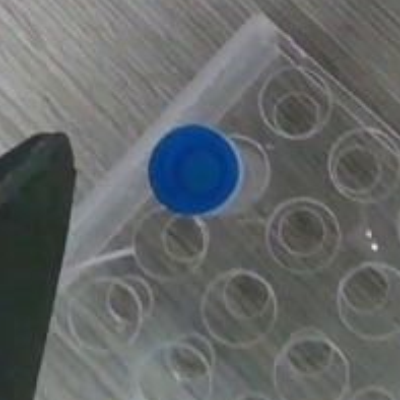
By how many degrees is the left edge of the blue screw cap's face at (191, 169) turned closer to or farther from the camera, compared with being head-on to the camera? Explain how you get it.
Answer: Normal (right, down, forward): (-0.07, -0.02, -1.00)
Result: 5 degrees farther from the camera.
